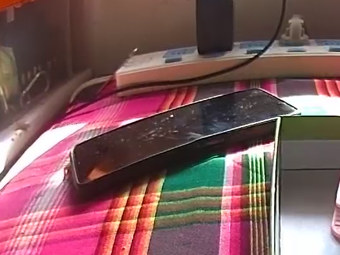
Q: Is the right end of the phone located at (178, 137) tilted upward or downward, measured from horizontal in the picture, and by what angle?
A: 18° upward
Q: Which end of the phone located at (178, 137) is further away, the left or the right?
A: The right end
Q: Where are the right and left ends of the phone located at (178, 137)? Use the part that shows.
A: (295, 106) and (66, 180)
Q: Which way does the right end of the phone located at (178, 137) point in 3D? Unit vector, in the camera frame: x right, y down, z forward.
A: (0.94, -0.25, 0.21)
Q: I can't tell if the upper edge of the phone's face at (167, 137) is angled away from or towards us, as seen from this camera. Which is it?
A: Away from us
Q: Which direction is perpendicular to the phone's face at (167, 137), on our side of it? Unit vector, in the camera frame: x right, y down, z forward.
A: (-0.17, -0.91, -0.38)
